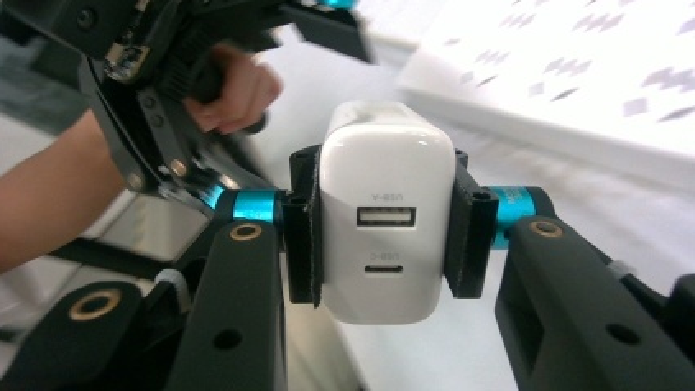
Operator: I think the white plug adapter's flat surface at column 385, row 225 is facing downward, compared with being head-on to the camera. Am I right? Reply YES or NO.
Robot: YES
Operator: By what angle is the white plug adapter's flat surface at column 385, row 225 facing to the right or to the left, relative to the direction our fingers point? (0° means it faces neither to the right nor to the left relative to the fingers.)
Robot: Left by 3°.
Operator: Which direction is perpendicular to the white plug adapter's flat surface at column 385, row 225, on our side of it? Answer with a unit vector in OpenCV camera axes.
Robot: (-0.05, 0.29, -0.95)
